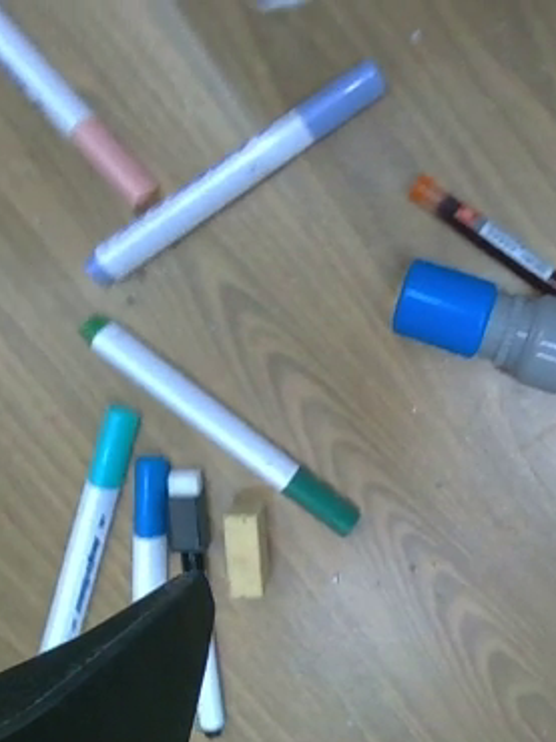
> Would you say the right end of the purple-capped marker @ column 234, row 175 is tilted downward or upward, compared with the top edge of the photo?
upward
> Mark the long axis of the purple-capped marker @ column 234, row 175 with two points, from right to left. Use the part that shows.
column 381, row 74 and column 90, row 276
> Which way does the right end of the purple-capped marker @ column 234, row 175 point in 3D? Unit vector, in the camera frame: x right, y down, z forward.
(0.82, -0.55, -0.17)
